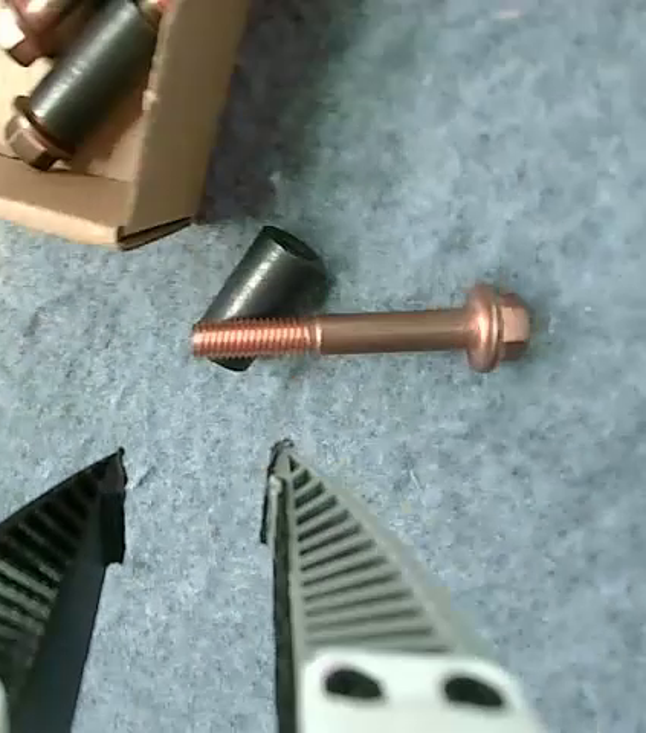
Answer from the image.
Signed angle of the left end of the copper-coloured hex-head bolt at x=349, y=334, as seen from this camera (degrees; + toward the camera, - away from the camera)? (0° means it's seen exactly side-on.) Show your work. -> Ends: left x=192, y=340; right x=529, y=328
Axis, right to left (right, down, forward): [-1.00, 0.03, -0.03]
Result: 4
